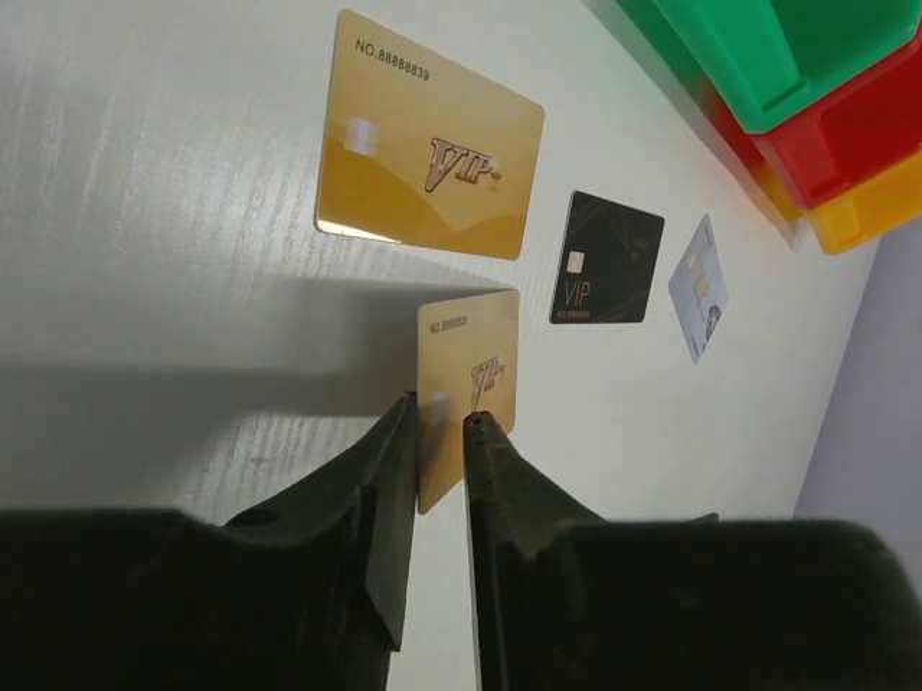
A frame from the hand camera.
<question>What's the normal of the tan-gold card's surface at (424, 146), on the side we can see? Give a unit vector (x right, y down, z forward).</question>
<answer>(0.71, 0.23, -0.67)</answer>
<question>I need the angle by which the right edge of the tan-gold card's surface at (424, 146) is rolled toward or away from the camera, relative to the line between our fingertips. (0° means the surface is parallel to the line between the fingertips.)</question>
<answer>away by 46 degrees</answer>
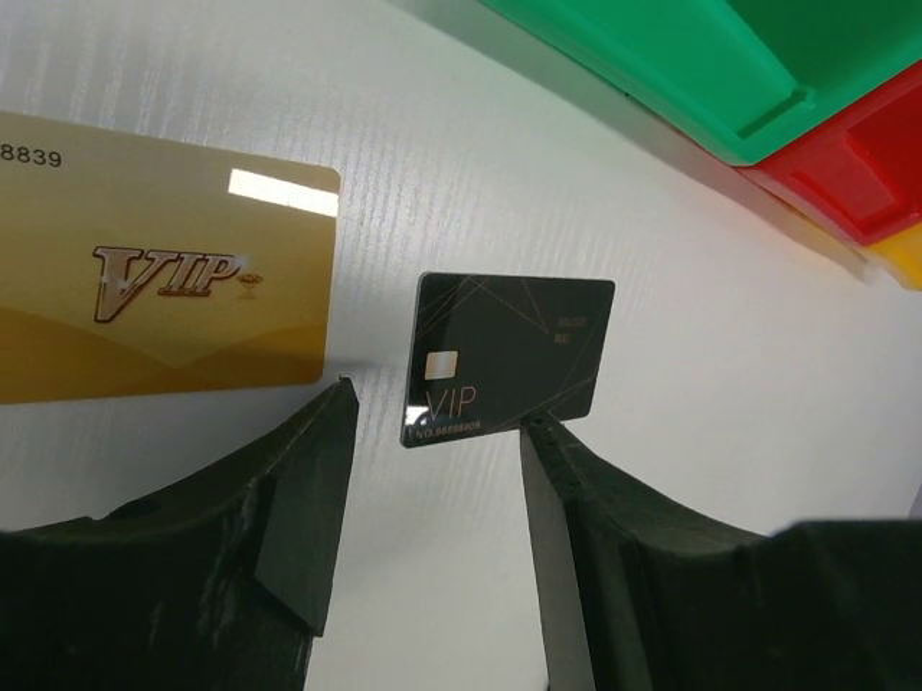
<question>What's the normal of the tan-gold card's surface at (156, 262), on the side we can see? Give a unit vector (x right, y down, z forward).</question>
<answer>(0.59, 0.27, -0.76)</answer>
